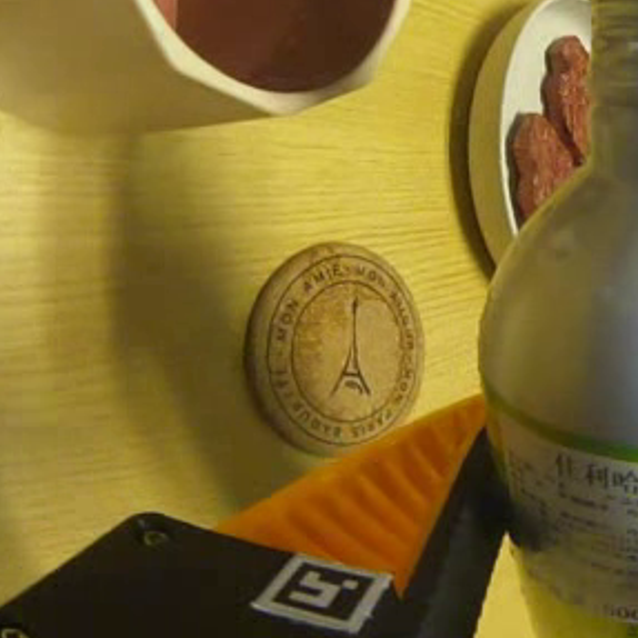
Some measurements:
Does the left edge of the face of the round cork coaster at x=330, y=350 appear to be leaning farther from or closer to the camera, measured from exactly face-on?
closer to the camera
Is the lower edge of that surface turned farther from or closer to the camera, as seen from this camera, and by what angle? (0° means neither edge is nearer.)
farther from the camera by 3 degrees
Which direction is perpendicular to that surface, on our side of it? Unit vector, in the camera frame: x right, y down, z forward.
[0.62, 0.01, -0.79]
